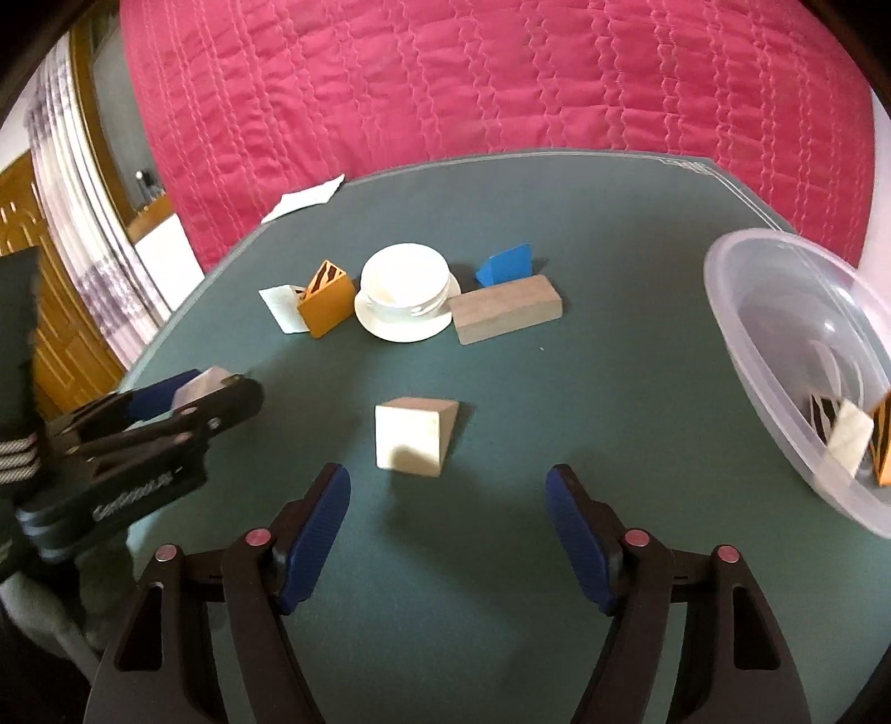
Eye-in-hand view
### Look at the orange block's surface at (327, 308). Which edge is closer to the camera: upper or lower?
upper

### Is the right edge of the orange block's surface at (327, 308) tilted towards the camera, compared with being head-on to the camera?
no

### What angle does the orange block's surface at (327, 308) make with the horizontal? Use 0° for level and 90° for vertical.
90 degrees

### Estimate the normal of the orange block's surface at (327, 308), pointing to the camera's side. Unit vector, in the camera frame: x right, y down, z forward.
(0.61, 0.47, -0.63)

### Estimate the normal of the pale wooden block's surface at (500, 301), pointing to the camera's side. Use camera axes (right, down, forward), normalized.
(-0.21, -0.63, -0.74)

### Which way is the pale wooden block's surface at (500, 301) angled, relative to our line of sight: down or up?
up

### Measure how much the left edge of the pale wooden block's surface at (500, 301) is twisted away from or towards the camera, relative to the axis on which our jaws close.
12 degrees away

